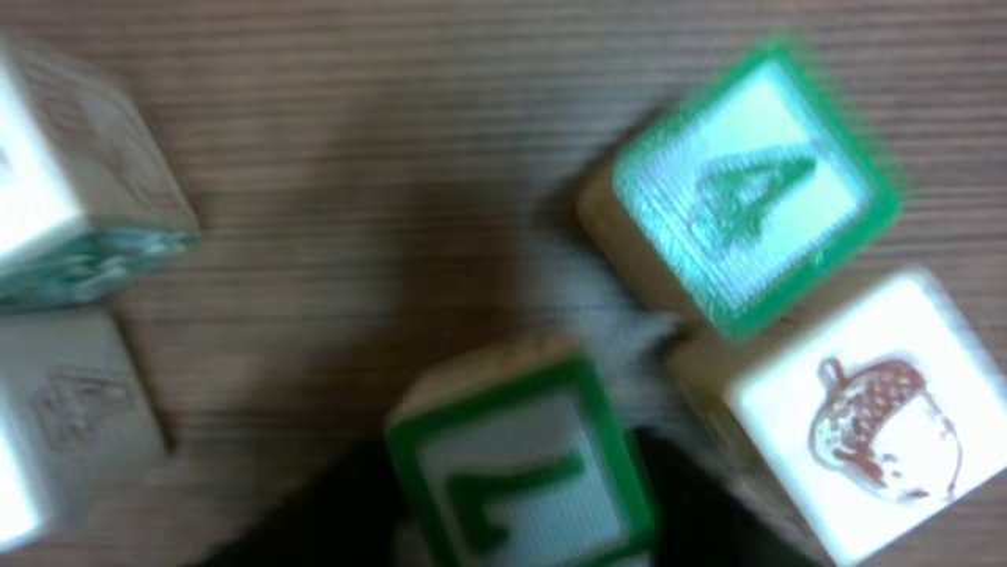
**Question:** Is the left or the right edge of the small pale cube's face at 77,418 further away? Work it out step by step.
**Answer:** Normal (right, down, forward): (0.94, -0.35, -0.01)
Result: the right edge

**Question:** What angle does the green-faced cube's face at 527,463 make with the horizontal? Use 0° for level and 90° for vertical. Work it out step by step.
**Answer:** Normal (right, down, forward): (-0.02, 0.03, -1.00)
Up: (-0.02, 0.01, -1.00)
Result: 1 degree

